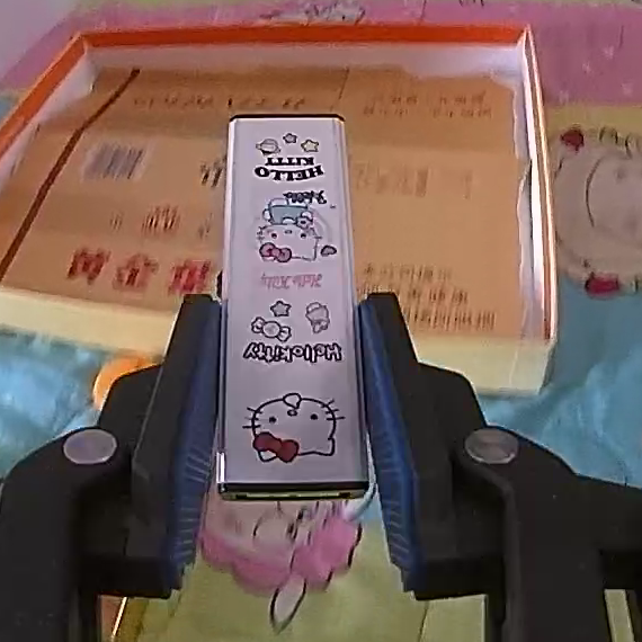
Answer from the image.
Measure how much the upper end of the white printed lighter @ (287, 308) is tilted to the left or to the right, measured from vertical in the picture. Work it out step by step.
Ends: upper (280, 115); lower (294, 499)
Result: 2 deg left.
